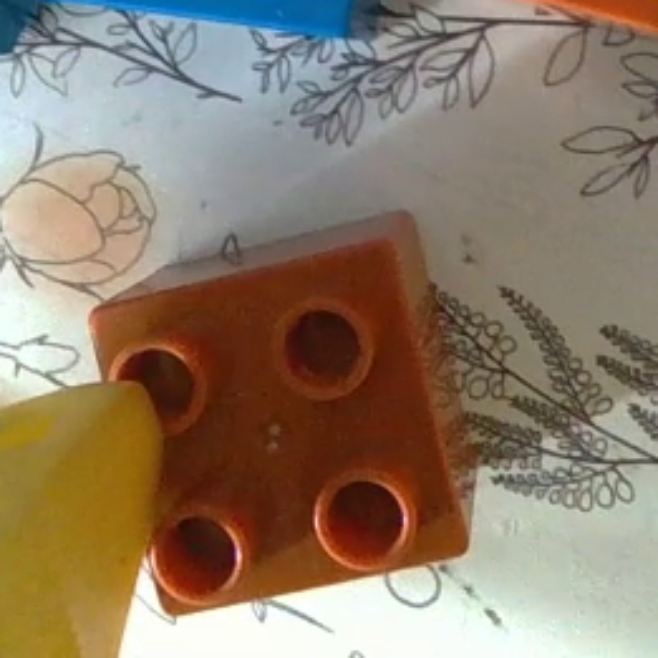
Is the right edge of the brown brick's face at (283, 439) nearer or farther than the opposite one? Nearer.
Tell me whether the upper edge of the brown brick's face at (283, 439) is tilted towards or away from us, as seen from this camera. Towards us.
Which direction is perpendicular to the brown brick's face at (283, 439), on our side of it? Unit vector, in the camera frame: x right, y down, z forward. x=-0.18, y=0.25, z=-0.95
